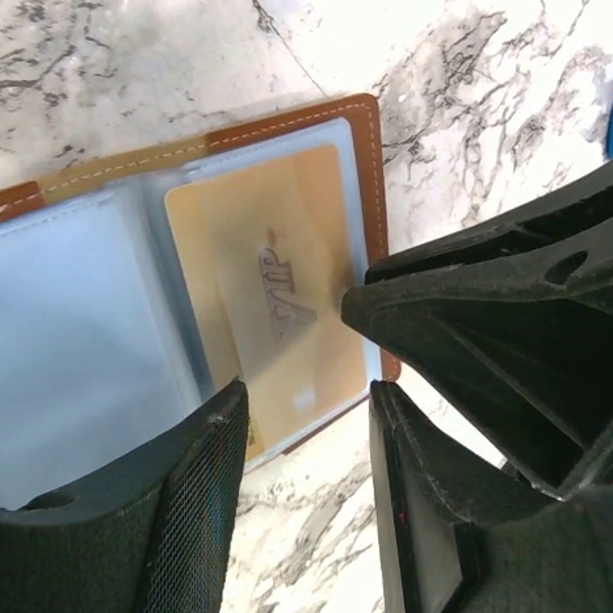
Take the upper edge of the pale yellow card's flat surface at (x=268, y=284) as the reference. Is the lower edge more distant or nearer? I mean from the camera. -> More distant
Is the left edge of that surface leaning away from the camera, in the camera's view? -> No
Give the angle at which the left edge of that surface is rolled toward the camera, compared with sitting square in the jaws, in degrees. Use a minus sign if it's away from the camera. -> 39
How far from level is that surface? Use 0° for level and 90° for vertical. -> 1 degree
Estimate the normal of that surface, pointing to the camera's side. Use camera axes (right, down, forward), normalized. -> (0.60, 0.23, -0.77)
